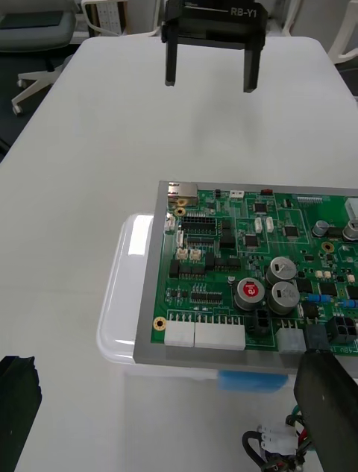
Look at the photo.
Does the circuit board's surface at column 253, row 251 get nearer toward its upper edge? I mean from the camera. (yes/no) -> No.
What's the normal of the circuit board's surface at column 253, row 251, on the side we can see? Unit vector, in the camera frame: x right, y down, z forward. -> (-0.02, -0.59, -0.81)
